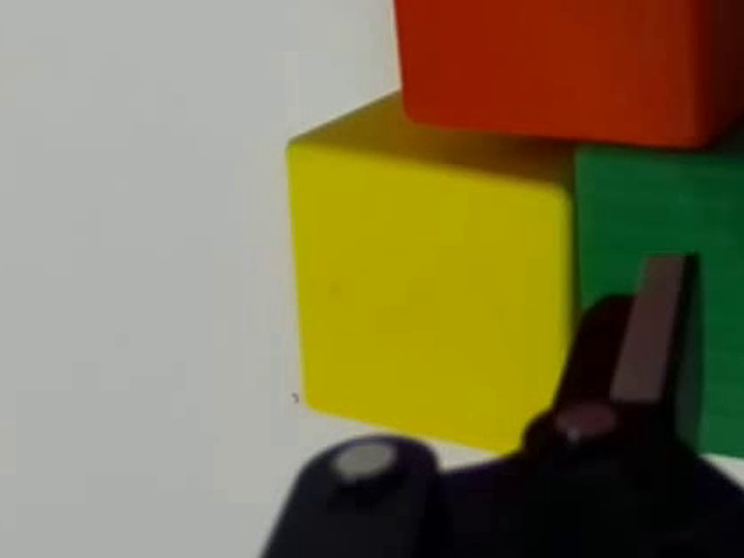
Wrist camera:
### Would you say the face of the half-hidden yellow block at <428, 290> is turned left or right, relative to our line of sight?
left

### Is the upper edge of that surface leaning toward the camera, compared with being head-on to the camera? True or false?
true

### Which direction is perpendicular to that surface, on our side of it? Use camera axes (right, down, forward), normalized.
(-0.54, 0.39, -0.75)

